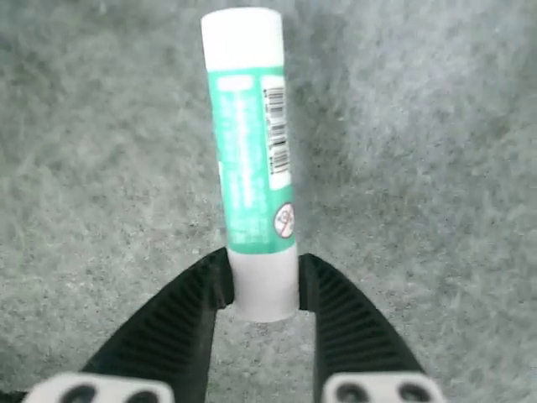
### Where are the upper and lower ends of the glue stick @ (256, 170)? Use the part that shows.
(242, 7) and (269, 322)

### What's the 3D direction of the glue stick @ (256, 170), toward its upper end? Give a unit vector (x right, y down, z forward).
(-0.07, -0.96, -0.28)

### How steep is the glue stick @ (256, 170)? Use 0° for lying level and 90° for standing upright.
7°

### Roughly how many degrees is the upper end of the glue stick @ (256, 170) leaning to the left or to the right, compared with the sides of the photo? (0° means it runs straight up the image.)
5° left

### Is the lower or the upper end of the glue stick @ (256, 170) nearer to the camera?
upper

